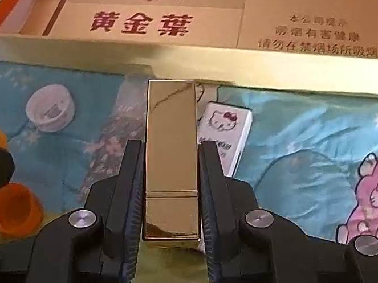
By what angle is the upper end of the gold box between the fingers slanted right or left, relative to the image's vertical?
0°.

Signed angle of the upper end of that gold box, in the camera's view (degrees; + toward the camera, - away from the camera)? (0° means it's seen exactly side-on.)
-19

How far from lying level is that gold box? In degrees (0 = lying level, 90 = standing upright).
6°.

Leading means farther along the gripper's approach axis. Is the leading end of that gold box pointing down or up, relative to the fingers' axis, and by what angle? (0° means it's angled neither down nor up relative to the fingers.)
41° up.

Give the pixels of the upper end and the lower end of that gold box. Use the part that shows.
(x=171, y=79) and (x=171, y=247)

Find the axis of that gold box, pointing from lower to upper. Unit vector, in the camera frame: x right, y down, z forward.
x=-0.02, y=-0.93, z=0.36

